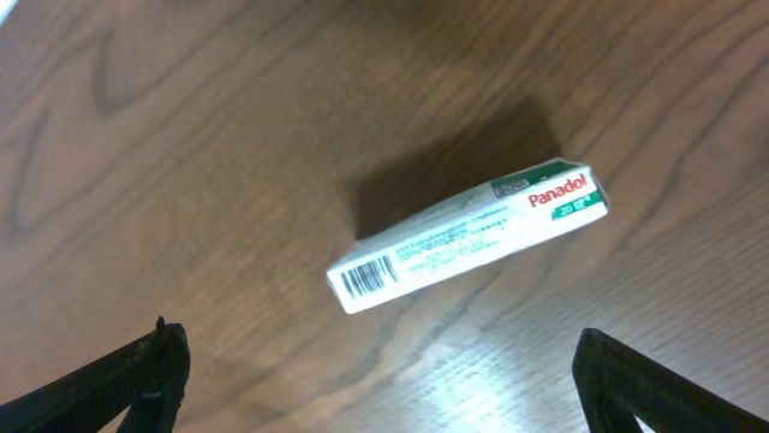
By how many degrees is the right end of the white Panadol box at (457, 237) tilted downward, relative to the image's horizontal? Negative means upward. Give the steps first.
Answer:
Ends: right (596, 176); left (332, 292)
Result: -24
